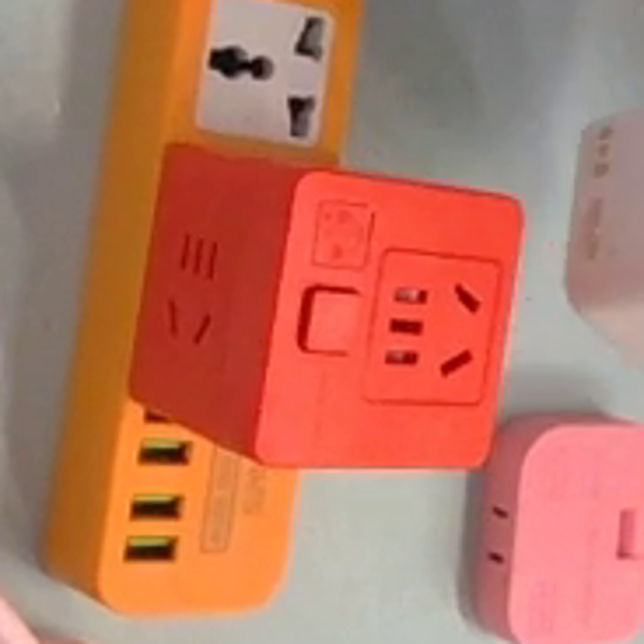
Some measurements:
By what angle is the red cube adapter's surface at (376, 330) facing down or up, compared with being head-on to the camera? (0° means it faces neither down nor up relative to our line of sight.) Down by 12°.
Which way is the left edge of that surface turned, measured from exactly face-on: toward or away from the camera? Toward.
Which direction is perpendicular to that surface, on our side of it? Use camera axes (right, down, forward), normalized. (0.52, 0.16, -0.84)
